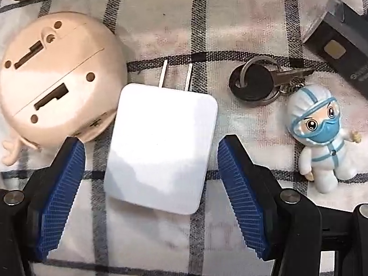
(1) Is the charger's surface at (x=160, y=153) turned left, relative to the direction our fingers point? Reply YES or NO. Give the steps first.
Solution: Normal (right, down, forward): [-0.10, 0.02, -0.99]
Fingers: [-0.11, -0.48, 0.87]
Result: YES
